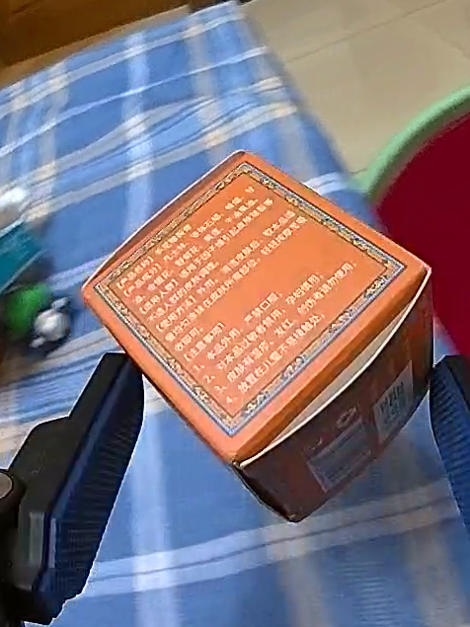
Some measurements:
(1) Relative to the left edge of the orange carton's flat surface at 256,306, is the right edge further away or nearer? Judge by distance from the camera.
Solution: nearer
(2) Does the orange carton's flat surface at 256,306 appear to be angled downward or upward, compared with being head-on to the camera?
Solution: up
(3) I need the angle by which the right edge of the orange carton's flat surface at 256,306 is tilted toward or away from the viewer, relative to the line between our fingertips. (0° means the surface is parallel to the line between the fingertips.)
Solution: toward by 10°
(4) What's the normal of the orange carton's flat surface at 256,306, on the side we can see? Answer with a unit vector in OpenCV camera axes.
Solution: [-0.25, -0.46, -0.85]
